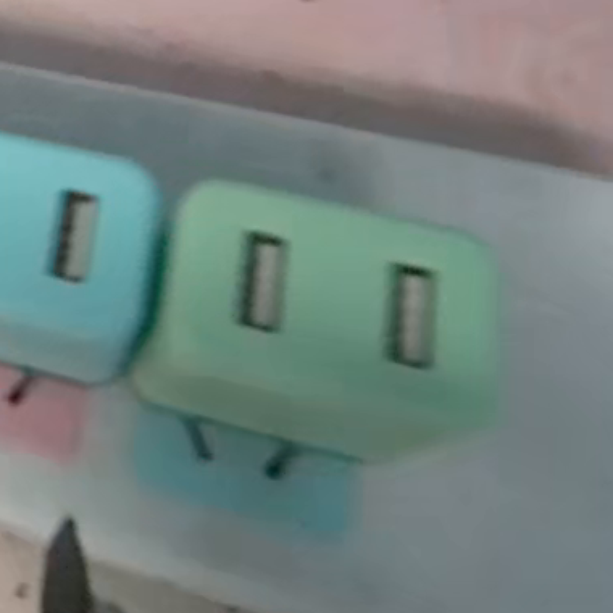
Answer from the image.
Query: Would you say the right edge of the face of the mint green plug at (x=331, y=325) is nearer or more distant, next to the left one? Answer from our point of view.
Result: More distant.
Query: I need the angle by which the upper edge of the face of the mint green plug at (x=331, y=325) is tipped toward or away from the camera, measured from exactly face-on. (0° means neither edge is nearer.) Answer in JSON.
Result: {"direction": "away", "degrees": 11}
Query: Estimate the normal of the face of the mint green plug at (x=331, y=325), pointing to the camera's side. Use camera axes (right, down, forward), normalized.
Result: [0.23, -0.20, -0.95]
